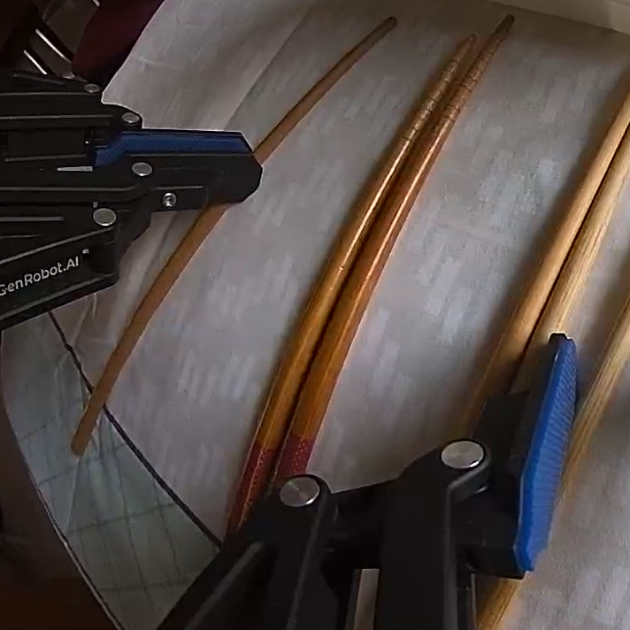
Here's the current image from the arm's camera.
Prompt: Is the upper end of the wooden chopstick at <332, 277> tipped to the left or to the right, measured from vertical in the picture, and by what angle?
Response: To the right by 25°

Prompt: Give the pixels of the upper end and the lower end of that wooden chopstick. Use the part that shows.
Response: <471, 33> and <237, 537>

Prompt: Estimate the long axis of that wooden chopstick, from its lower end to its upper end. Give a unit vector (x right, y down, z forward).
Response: x=0.44, y=-0.90, z=-0.05

